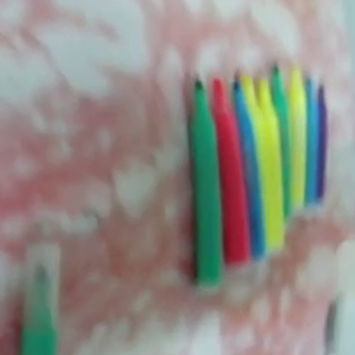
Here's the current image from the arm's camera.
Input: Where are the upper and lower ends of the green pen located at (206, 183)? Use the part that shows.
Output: (196, 80) and (210, 286)
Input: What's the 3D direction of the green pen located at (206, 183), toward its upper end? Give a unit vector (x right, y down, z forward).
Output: [-0.08, -1.00, -0.04]
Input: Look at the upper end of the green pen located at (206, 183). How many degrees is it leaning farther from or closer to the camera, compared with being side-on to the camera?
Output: Closer by 3°.
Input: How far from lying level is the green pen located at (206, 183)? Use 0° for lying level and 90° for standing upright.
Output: 1°.
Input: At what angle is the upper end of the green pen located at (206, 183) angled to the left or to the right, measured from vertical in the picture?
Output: Left by 4°.
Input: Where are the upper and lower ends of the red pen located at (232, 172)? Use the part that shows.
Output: (220, 79) and (237, 264)
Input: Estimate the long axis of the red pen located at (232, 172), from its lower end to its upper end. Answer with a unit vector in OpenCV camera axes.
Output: [-0.11, -0.99, -0.13]
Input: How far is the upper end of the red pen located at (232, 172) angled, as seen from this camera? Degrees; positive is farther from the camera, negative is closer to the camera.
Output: -8
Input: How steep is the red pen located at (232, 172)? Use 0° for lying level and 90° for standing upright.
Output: 0°.
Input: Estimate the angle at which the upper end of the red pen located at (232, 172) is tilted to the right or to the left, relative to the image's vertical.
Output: Left by 5°.
